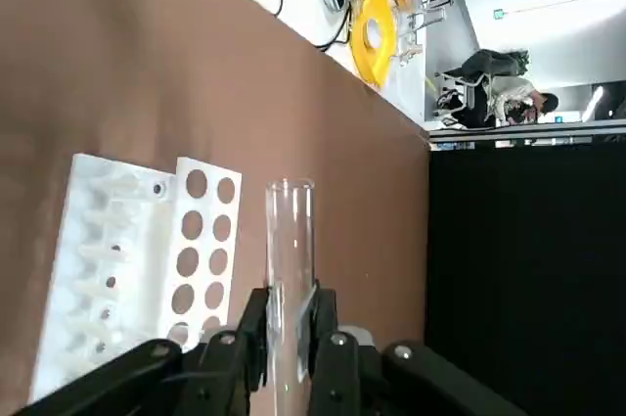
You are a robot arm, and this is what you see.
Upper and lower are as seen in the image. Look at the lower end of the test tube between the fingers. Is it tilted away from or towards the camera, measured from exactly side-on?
Away from the camera
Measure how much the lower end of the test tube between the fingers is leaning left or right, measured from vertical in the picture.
1° left
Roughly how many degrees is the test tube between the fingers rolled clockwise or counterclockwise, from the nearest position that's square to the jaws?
1° clockwise
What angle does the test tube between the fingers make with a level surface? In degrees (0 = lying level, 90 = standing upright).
2°
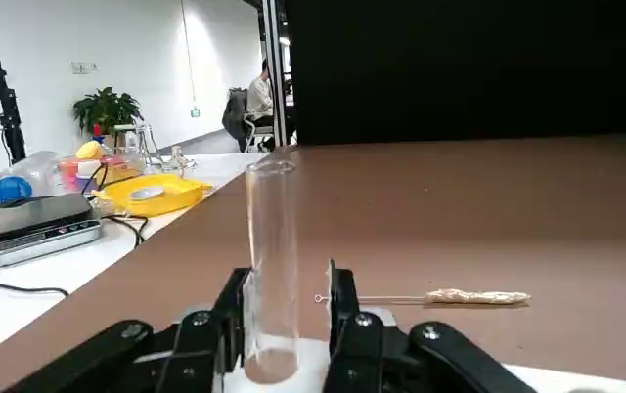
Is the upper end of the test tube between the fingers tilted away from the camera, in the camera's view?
No
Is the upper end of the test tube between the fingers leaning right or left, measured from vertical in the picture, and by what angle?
0°
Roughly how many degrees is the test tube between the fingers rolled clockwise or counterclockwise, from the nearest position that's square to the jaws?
2° clockwise
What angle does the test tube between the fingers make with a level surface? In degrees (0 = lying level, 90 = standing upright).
84°
